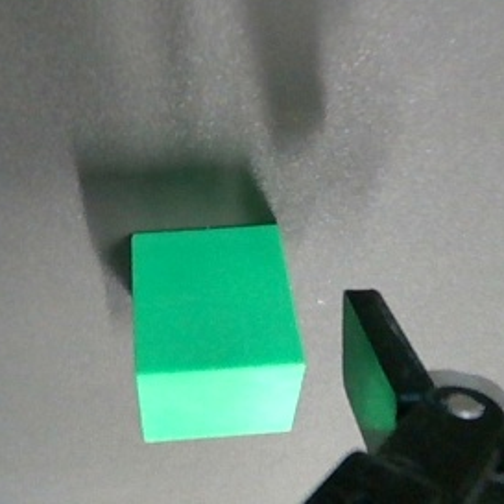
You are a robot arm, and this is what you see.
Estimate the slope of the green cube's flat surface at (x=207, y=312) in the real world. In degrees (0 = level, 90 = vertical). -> 86°
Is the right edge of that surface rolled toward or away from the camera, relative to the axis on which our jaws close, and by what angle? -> Away from the camera by 1°
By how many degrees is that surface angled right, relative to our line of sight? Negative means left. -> 2
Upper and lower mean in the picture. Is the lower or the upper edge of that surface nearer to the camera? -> The lower edge
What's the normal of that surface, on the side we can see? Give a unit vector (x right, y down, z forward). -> (0.07, -0.50, -0.86)
